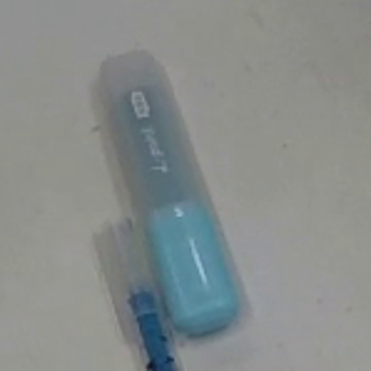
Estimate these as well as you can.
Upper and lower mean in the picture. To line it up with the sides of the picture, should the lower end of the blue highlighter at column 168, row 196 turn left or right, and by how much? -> turn it left by 18°
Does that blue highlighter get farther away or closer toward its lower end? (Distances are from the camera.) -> closer
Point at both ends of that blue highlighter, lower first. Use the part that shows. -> column 213, row 331 and column 122, row 54
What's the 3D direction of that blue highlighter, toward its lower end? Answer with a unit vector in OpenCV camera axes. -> [0.25, 0.76, -0.60]
